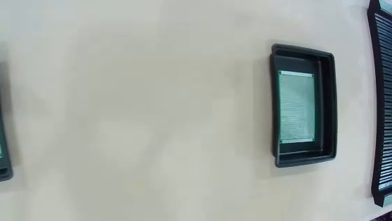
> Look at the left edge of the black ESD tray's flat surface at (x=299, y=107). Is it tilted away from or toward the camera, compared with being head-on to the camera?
Toward.
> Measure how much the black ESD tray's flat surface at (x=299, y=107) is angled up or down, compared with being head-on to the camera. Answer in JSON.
{"direction": "down", "degrees": 1}
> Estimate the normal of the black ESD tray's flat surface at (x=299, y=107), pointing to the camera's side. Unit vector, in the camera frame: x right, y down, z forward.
x=0.27, y=0.01, z=-0.96
